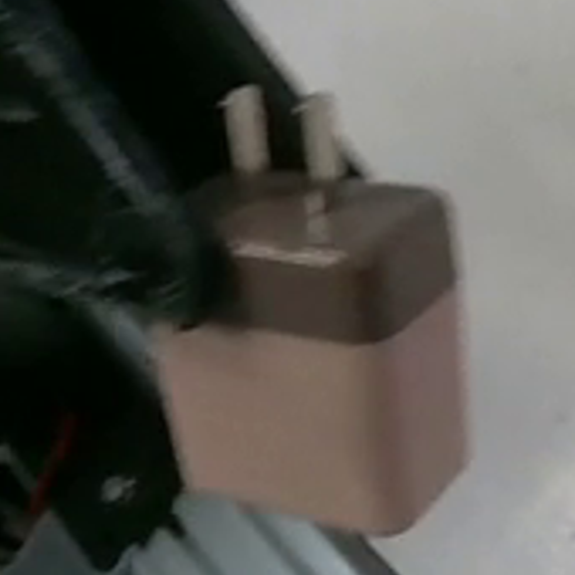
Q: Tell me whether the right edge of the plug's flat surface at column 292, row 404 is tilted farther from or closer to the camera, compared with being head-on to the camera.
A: Closer
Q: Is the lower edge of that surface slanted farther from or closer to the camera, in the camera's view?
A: Farther
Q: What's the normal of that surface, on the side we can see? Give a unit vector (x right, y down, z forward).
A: [-0.50, 0.43, -0.75]
